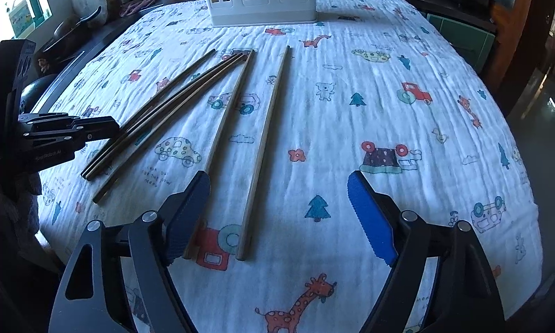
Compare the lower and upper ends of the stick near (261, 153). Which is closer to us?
the lower end
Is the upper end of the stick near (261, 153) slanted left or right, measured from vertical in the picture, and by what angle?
right by 13 deg
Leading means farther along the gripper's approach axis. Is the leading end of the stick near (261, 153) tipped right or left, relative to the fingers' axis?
right
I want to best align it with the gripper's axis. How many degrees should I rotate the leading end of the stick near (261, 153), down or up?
turn it down by 33 deg
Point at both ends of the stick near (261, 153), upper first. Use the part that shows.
(286, 45) and (237, 260)
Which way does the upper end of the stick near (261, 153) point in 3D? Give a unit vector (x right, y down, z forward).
x=0.14, y=-0.87, z=0.48
